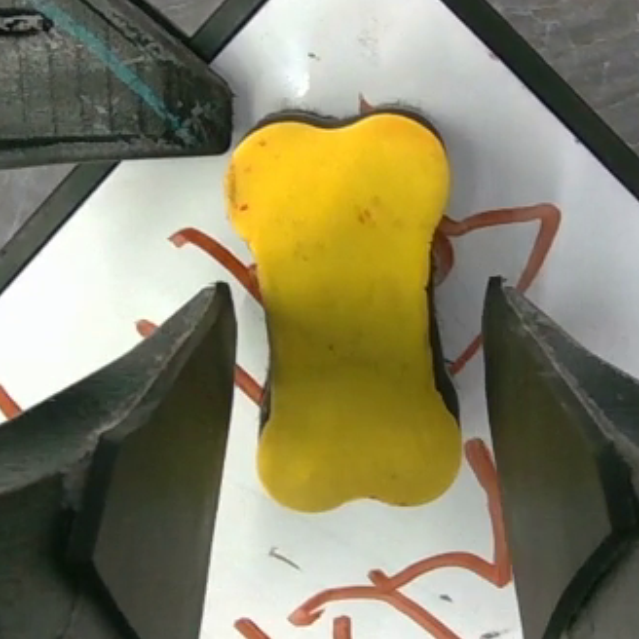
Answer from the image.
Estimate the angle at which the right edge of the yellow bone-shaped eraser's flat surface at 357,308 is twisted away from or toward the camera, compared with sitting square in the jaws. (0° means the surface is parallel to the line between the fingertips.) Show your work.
Normal (right, down, forward): x=-0.06, y=0.34, z=-0.94
Line between the fingertips: x=1.00, y=0.00, z=-0.06
Result: 0 degrees

